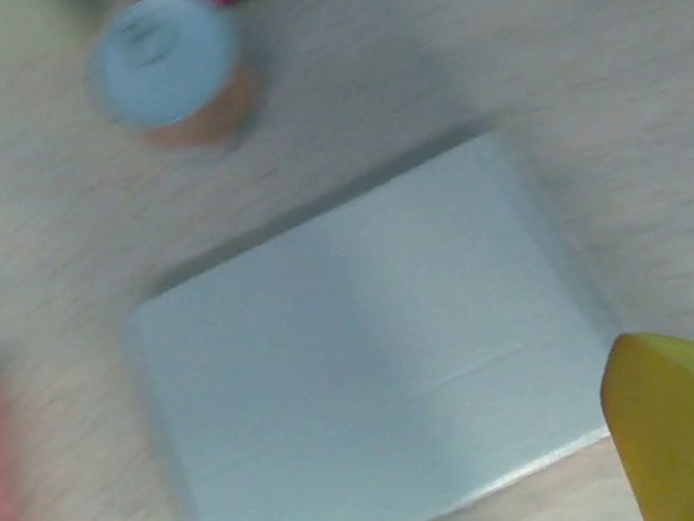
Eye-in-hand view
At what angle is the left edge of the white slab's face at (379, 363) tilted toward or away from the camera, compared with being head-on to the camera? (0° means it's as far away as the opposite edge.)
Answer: 4 degrees away from the camera
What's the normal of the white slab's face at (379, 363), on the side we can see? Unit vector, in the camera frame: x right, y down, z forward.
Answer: [-0.12, -0.18, -0.98]
